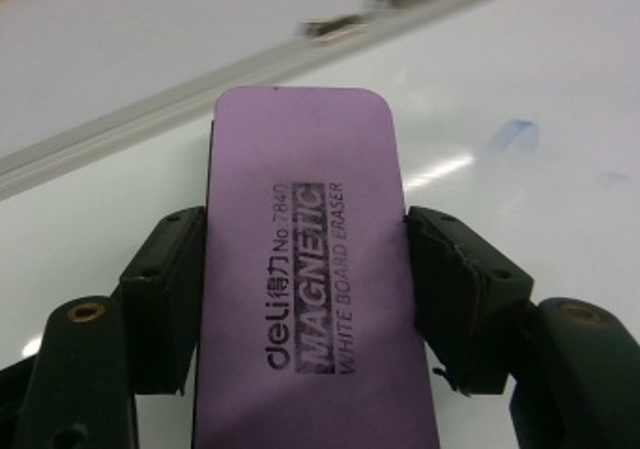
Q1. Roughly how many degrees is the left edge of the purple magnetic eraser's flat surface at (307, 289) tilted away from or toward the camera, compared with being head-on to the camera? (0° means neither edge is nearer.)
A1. Toward by 7 deg.

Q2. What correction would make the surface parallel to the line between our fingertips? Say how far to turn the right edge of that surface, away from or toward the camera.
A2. Turn it toward the camera by 2 deg.

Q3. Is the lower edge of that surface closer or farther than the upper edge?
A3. Closer.

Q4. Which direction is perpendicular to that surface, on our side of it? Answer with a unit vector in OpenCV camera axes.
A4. (0.15, -0.40, -0.90)

